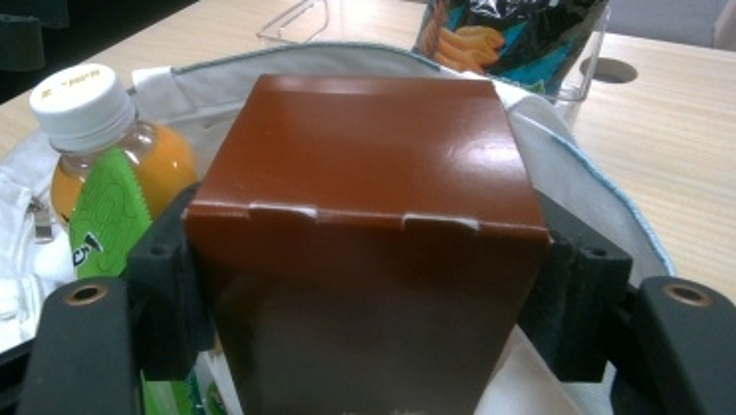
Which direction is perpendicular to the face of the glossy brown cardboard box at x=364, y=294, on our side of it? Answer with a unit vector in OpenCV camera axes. x=0.00, y=0.63, z=-0.78
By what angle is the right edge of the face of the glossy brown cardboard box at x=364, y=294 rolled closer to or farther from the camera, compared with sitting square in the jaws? 6° closer.
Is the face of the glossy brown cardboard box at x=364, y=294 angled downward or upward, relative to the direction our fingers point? Down.
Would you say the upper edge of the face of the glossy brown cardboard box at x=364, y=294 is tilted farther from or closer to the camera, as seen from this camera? Closer.
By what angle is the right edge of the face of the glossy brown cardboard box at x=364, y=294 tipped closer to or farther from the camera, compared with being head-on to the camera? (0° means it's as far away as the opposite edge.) 2° closer.
